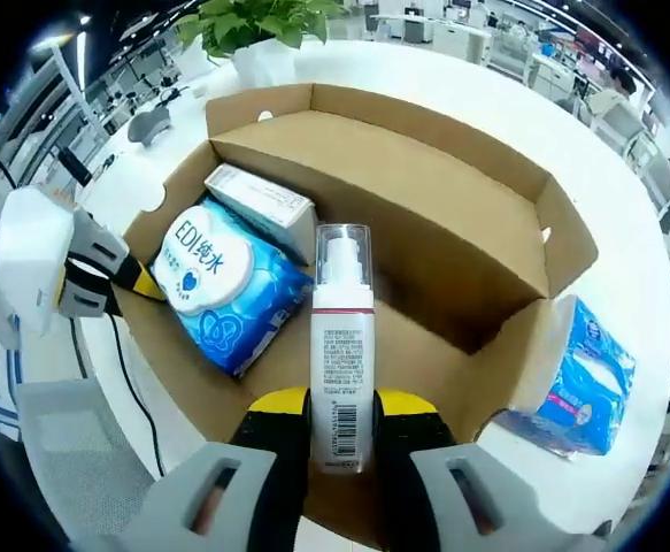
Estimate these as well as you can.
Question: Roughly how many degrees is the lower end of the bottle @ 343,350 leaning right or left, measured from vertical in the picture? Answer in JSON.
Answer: {"direction": "left", "degrees": 1}

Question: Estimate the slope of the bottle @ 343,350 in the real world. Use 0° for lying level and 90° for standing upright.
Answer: 10 degrees.

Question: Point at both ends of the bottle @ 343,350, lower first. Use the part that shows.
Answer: 340,474 and 343,224

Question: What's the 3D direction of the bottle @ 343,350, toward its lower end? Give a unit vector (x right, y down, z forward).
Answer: (-0.01, 0.97, -0.24)

